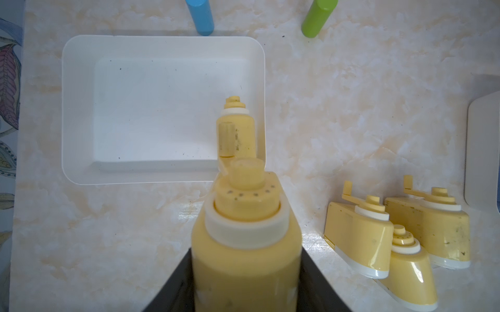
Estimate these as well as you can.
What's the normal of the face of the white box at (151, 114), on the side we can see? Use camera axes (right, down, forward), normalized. (0.05, 0.00, -1.00)
